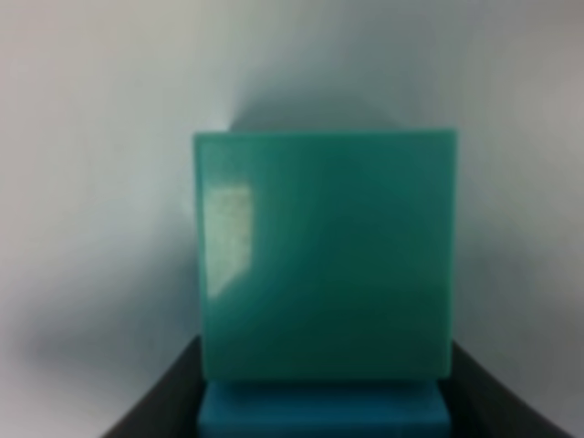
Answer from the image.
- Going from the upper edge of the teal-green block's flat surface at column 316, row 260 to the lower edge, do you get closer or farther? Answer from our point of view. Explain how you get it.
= Normal (right, down, forward): (-0.01, 0.20, -0.98)
Result: farther
